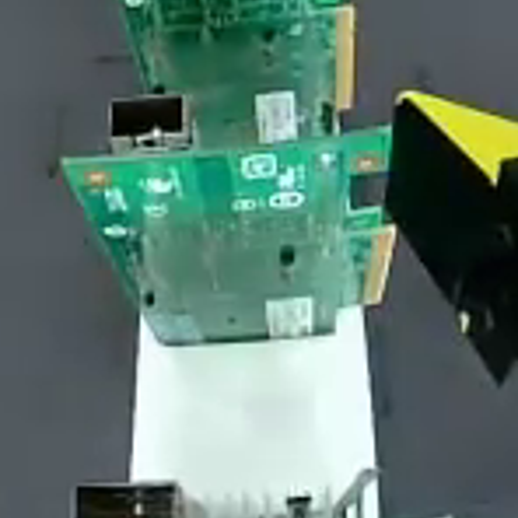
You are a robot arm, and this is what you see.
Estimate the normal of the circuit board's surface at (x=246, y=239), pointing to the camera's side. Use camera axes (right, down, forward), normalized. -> x=0.06, y=0.91, z=-0.42
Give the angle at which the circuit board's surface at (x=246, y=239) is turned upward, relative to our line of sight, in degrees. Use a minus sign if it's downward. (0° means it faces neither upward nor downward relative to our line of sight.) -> -64
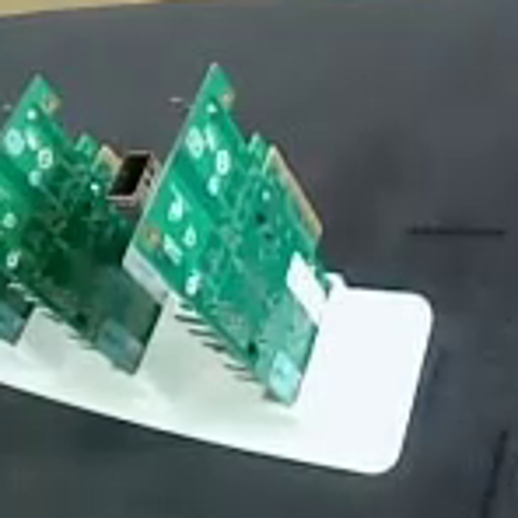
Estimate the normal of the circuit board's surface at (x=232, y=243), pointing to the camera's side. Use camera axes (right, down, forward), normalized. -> x=0.87, y=0.07, z=-0.50
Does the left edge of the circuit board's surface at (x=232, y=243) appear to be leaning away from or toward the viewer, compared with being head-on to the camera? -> Toward.
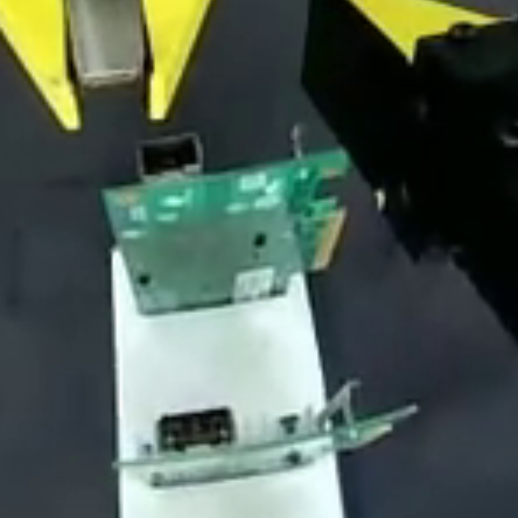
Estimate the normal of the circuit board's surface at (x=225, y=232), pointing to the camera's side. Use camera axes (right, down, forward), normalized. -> x=0.20, y=0.92, z=-0.34
